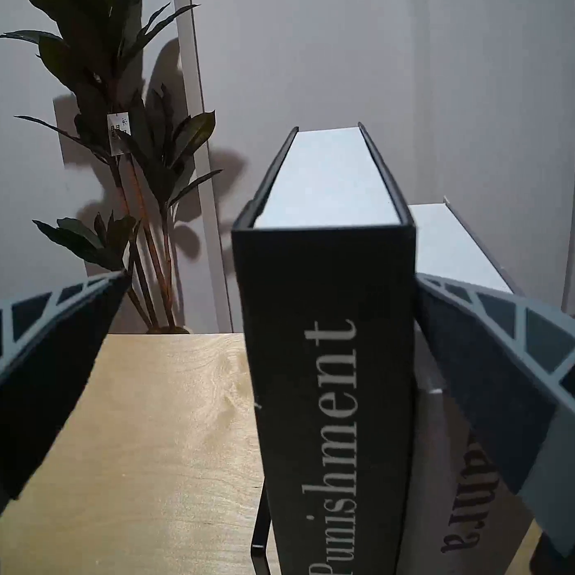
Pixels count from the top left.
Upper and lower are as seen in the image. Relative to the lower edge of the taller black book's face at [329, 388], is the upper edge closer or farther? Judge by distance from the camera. closer
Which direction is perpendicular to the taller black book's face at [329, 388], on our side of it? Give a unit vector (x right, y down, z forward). x=-0.08, y=0.52, z=-0.85
